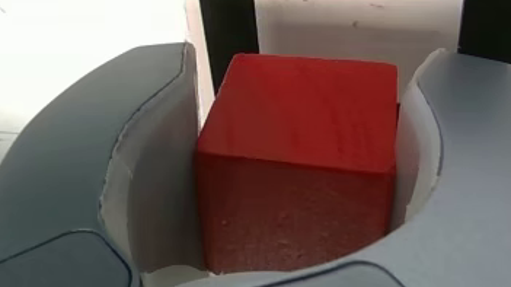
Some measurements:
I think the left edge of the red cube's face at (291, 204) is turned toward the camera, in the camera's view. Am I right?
no
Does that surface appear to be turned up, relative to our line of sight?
no
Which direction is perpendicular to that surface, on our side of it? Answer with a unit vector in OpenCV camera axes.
x=-0.20, y=0.51, z=-0.84
